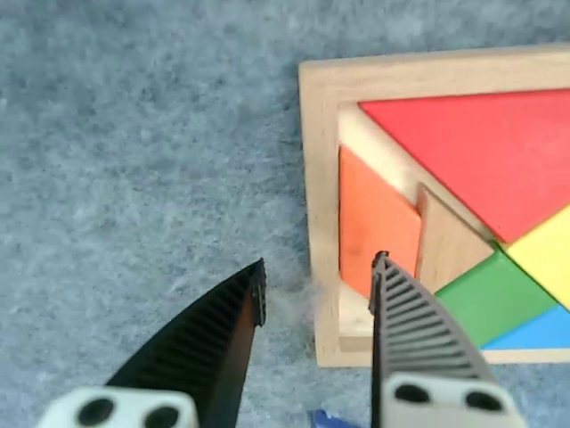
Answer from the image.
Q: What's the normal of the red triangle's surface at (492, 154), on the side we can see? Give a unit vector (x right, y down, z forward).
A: x=-0.06, y=0.53, z=-0.85
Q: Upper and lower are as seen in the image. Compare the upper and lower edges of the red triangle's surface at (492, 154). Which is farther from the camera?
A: Lower.
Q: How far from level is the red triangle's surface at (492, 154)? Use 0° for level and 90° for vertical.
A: 1 degree.
